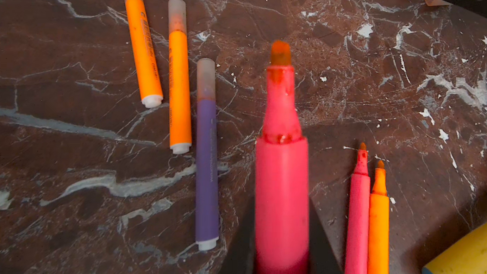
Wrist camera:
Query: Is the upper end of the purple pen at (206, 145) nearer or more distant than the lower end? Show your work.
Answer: Ends: upper (205, 58); lower (207, 250)
Axis, lower to upper (right, down, forward): x=-0.09, y=-0.98, z=0.17
Result: more distant
